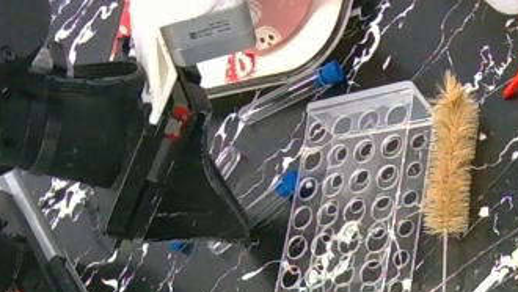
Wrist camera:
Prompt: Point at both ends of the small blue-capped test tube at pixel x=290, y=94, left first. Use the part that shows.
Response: x=239, y=118 and x=342, y=70

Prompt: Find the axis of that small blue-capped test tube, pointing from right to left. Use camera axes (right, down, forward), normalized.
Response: (-0.73, 0.32, 0.60)

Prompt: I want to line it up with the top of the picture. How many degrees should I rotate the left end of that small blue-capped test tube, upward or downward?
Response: Turn it 25 degrees up

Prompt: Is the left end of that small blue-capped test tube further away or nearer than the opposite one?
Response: Further away

